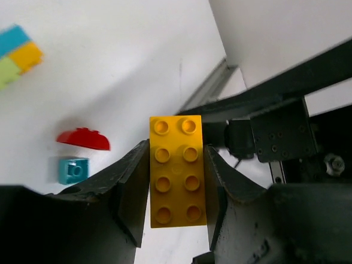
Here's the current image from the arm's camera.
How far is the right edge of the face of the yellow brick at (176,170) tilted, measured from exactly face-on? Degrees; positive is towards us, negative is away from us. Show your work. Normal (right, down, forward): (0.05, -0.21, -0.98)
Result: -3
